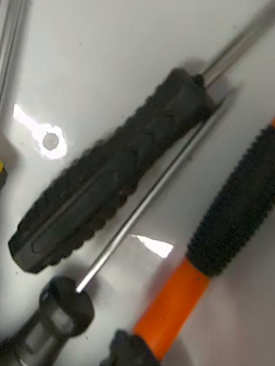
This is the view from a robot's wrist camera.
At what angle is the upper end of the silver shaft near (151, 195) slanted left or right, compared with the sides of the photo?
right by 38°
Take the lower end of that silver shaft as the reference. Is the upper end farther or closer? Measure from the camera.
closer
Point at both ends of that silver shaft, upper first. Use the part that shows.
(230, 96) and (76, 290)
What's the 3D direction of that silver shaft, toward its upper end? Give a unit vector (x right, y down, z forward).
(0.62, -0.75, -0.22)
